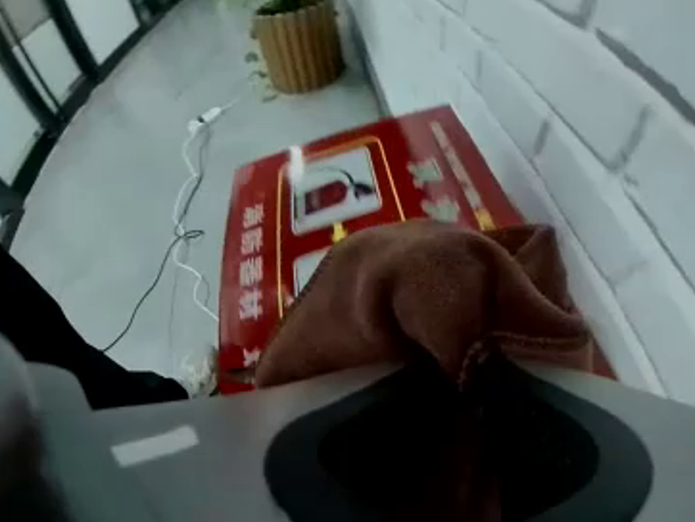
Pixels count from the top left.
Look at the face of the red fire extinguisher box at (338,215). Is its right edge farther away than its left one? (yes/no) no
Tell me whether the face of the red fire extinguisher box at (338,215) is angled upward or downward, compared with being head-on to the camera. upward
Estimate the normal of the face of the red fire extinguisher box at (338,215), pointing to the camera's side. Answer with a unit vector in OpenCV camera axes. x=-0.35, y=-0.45, z=-0.82
